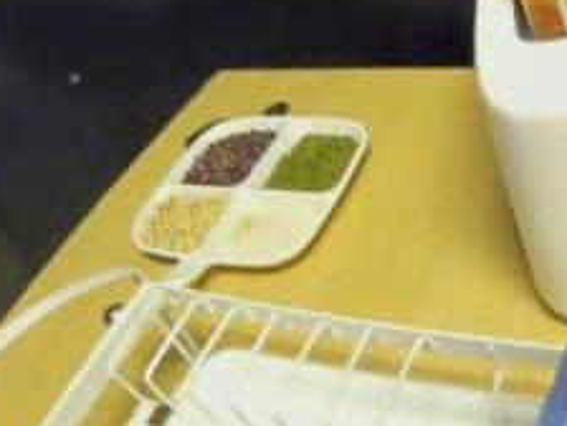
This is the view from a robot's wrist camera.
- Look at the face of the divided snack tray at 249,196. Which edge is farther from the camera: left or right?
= Left.
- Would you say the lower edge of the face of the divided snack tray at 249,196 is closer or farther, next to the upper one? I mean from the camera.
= Closer.
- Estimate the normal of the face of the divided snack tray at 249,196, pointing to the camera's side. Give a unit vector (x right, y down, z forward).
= [-0.39, -0.69, -0.61]
